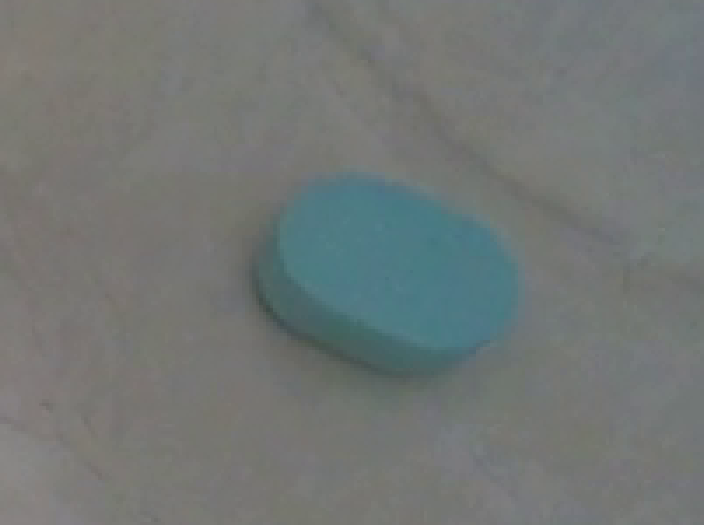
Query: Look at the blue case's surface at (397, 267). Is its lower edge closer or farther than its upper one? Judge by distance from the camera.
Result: Closer
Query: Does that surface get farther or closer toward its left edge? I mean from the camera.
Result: Closer
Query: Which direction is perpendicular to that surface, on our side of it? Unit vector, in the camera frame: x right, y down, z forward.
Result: [0.33, -0.40, -0.86]
